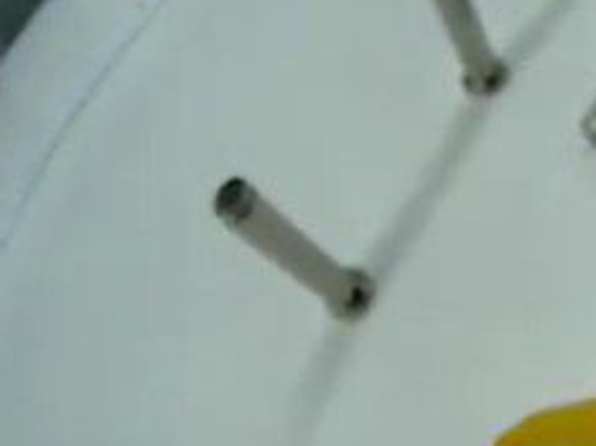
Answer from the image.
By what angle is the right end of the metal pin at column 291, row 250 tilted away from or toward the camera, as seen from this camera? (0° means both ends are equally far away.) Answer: 46 degrees away
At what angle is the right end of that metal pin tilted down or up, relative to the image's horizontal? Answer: 39 degrees down
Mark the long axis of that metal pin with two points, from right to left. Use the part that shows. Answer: column 367, row 308 and column 219, row 187
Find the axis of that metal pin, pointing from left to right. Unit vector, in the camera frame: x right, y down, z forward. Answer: (0.56, 0.46, 0.69)
